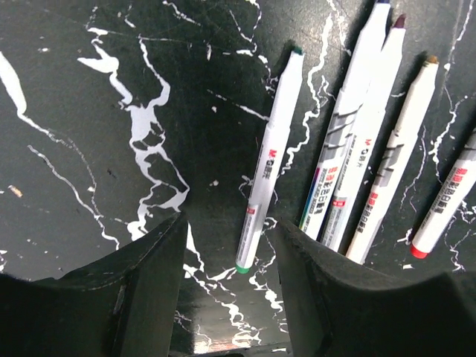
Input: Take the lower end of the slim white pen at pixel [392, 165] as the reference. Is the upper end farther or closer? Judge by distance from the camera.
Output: closer
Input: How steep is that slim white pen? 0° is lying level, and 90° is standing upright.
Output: 2 degrees
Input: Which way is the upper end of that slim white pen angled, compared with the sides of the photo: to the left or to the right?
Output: to the right
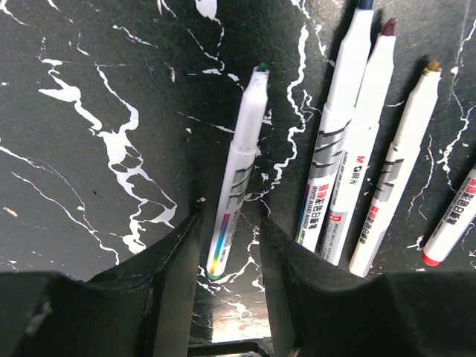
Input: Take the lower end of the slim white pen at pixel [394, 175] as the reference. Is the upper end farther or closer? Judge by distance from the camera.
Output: closer
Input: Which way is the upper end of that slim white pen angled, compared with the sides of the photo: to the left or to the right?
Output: to the right
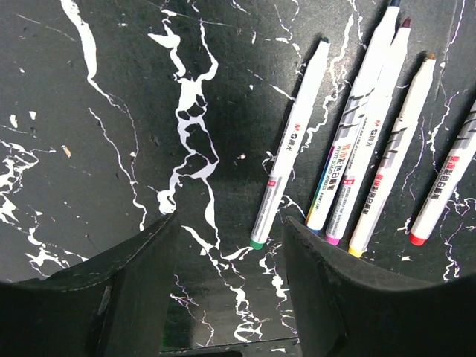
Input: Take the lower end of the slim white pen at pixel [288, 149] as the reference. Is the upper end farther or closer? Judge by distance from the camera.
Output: closer
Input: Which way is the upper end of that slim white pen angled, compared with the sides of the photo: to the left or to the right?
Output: to the right
